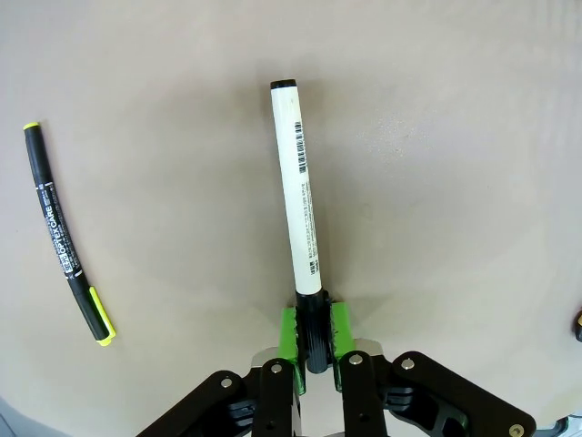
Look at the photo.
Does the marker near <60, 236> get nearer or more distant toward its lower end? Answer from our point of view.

more distant

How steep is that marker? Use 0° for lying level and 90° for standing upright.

0°

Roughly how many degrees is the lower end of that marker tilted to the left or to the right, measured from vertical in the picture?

right by 20°

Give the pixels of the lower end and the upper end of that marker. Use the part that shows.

<108, 343> and <29, 123>

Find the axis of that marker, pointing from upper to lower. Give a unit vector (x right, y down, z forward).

(0.20, 0.93, 0.30)

